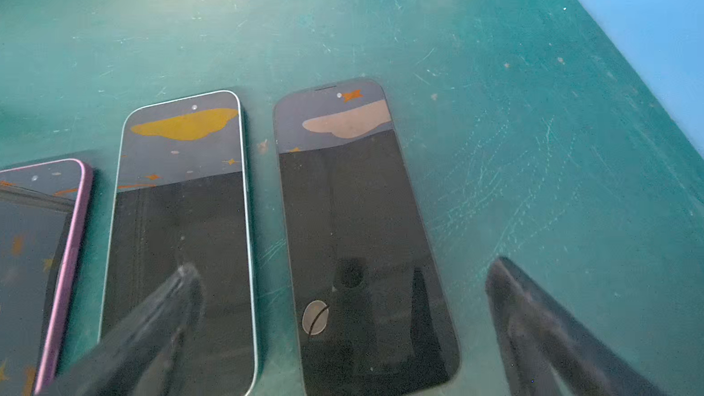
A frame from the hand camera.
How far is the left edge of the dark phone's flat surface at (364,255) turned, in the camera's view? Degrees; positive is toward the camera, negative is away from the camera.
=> 3
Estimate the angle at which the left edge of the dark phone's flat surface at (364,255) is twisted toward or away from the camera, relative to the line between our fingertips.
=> away from the camera by 2°
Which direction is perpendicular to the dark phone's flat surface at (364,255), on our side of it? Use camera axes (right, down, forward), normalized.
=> x=0.01, y=-0.23, z=-0.97
